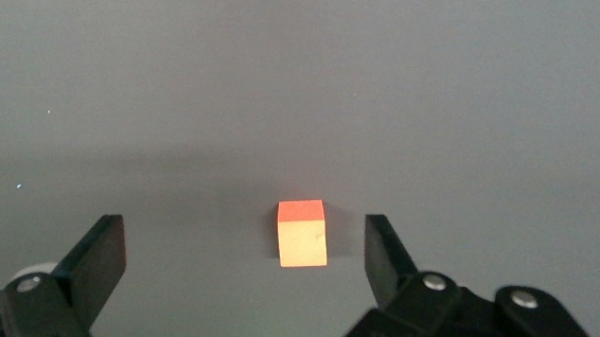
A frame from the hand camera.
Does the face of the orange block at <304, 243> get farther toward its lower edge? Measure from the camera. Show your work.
Normal (right, down, forward): (0.01, 0.33, -0.95)
Result: Yep.
